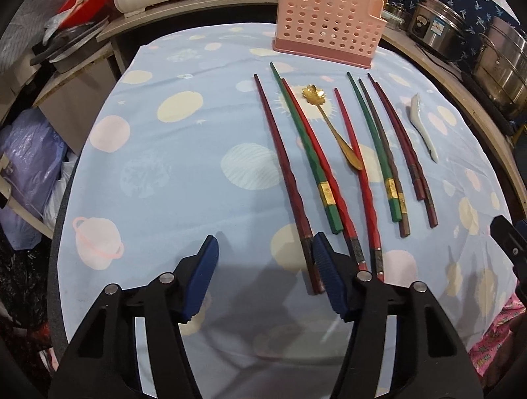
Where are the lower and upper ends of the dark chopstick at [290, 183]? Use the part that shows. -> [319, 293] and [255, 74]
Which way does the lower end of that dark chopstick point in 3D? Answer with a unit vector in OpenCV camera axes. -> (0.18, 0.89, -0.42)
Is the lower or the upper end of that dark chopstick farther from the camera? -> upper
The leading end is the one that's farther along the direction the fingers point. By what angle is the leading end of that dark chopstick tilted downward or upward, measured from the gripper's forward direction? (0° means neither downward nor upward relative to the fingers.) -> up by 45°
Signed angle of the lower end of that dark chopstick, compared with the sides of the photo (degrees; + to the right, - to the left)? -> 16
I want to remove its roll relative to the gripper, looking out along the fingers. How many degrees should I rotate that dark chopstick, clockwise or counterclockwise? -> turn it CW by 15°
